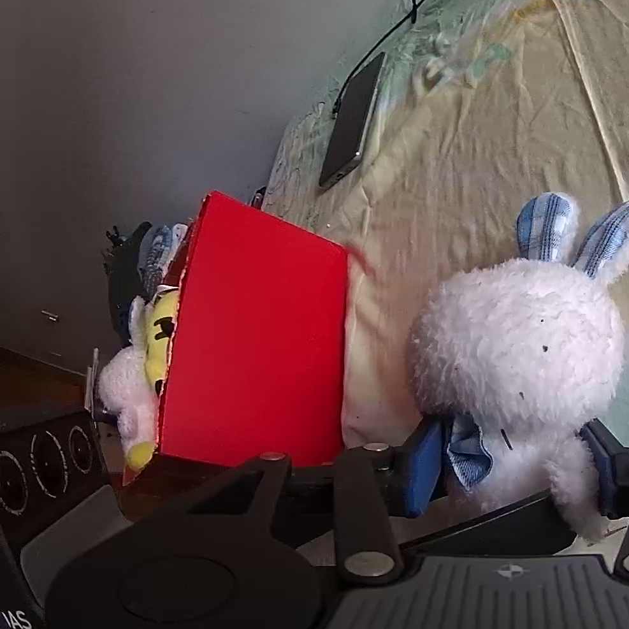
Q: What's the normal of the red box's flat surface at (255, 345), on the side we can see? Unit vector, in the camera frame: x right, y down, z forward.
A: x=0.49, y=-0.37, z=-0.79
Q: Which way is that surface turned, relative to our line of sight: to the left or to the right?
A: To the right.
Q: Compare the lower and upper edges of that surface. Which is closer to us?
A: The lower edge.
